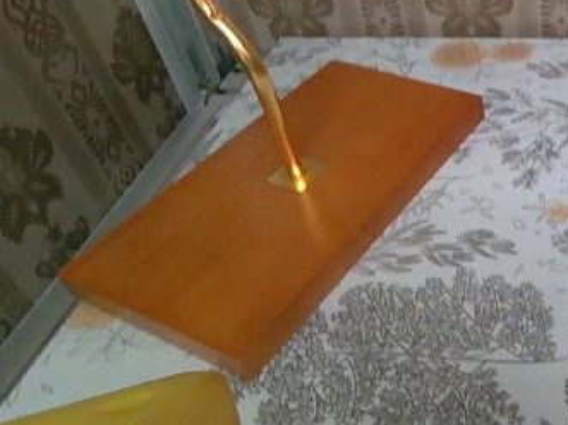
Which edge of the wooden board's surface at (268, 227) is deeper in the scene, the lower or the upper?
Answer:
The upper edge.
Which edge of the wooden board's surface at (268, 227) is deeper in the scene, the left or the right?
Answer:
The left edge.
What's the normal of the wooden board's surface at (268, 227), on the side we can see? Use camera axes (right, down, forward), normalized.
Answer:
[-0.27, -0.70, -0.66]
